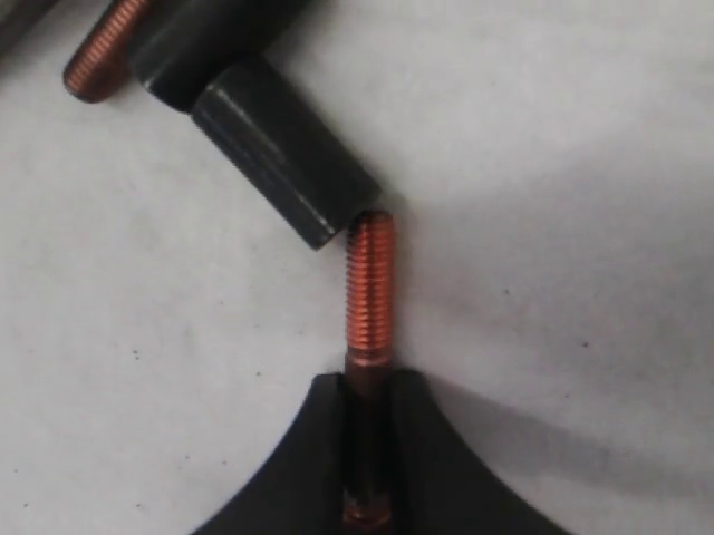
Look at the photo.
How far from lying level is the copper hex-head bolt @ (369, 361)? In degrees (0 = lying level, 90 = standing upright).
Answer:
8 degrees
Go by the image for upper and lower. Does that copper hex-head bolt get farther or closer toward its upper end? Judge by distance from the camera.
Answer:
Closer
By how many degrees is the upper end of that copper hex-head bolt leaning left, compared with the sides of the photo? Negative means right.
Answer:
-1
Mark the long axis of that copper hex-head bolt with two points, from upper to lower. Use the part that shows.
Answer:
(372, 211) and (366, 533)
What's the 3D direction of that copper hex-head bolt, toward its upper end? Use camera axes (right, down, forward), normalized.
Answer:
[0.02, -0.99, -0.16]
